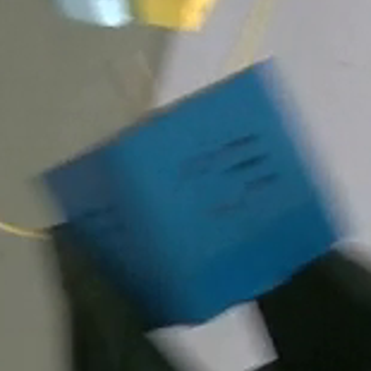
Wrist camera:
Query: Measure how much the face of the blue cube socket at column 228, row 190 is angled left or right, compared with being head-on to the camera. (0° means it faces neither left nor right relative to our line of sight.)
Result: Right by 32 deg
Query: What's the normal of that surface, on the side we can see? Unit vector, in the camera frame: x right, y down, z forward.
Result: x=0.49, y=-0.08, z=-0.87
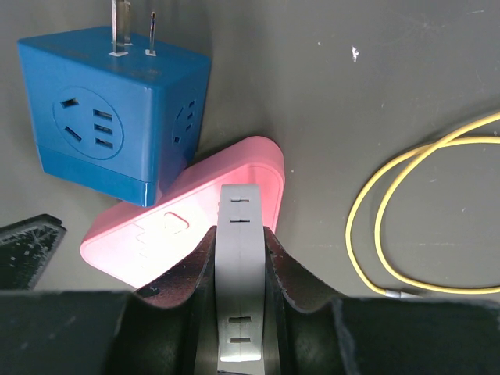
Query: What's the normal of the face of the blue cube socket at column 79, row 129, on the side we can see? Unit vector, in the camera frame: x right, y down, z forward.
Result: x=-0.20, y=0.52, z=-0.83
